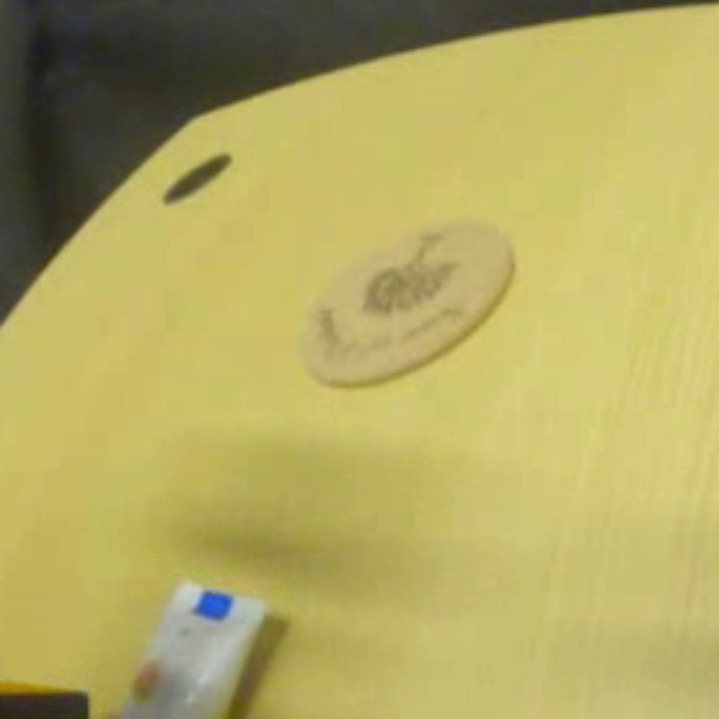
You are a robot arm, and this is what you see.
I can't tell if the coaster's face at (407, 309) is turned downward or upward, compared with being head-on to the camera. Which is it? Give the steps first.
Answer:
Normal (right, down, forward): (-0.47, -0.66, -0.59)
Result: up
